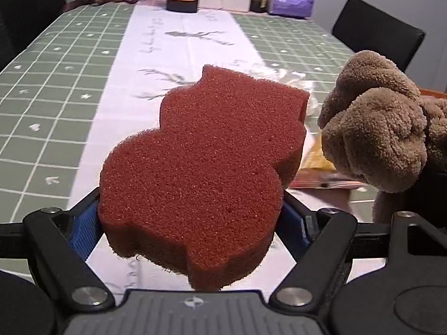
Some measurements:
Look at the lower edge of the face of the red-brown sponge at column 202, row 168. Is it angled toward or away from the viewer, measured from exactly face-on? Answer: toward
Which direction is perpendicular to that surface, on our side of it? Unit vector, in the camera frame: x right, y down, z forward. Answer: [0.04, -0.65, -0.75]
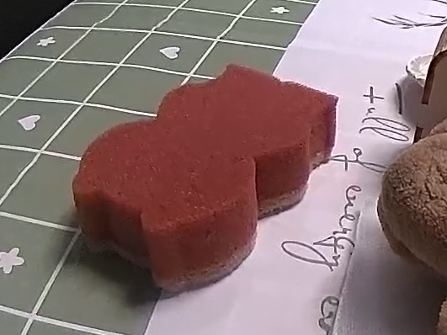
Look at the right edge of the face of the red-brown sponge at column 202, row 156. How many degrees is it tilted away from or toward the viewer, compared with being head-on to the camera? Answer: 4 degrees toward
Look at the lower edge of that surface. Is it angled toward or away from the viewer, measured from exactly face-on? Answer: toward
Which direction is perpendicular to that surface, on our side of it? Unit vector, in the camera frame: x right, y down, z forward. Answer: [-0.02, -0.82, -0.57]
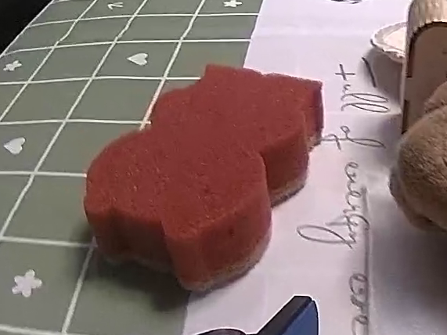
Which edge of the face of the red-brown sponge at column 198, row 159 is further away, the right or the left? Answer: left
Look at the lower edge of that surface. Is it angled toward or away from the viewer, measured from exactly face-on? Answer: toward
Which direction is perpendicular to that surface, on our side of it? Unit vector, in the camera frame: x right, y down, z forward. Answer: [-0.10, -0.79, -0.61]
